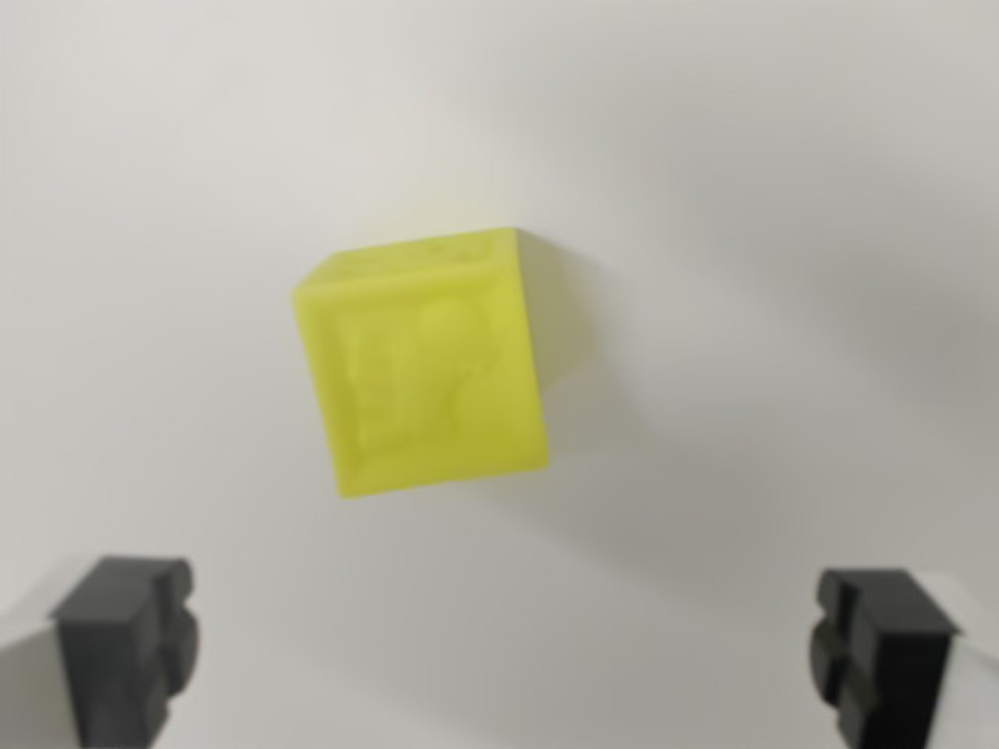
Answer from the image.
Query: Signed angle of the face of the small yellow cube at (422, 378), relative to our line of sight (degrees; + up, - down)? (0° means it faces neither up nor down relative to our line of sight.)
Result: -15
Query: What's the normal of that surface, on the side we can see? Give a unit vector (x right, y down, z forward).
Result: x=0.00, y=0.26, z=-0.97
